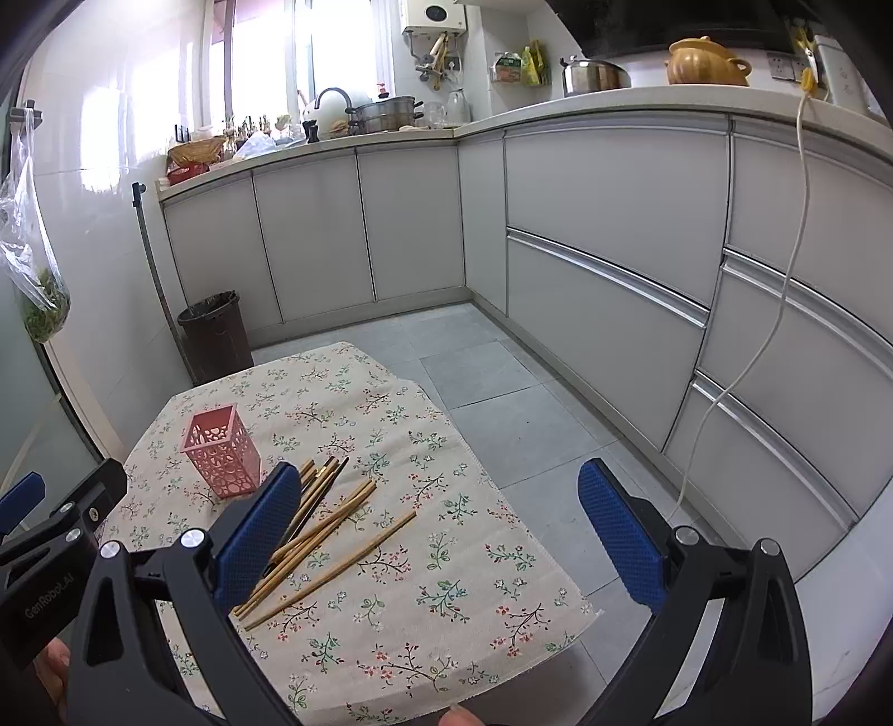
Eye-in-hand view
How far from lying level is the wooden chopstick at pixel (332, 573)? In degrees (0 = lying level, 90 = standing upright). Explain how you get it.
Ends: left (245, 628); right (416, 511)
Axis, right to left (right, down, forward): x=-0.70, y=0.42, z=-0.58
Up: x=-0.06, y=-0.84, z=-0.53
Result: 0°.
